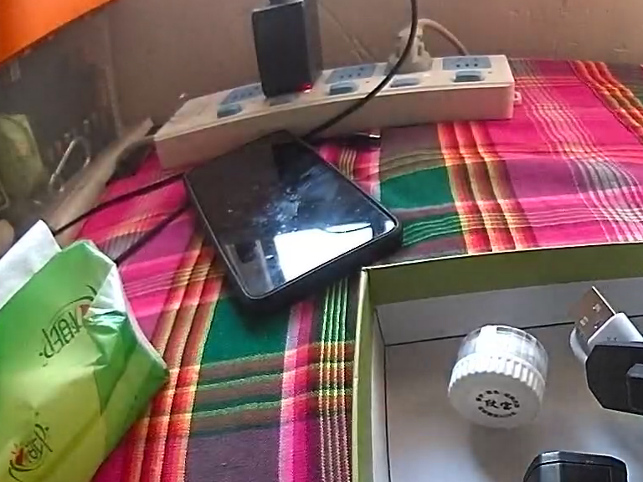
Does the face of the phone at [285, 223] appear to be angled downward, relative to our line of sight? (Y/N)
N
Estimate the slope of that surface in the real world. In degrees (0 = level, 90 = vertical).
1 degree
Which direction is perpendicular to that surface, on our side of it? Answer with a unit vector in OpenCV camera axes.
x=-0.22, y=-0.80, z=-0.56
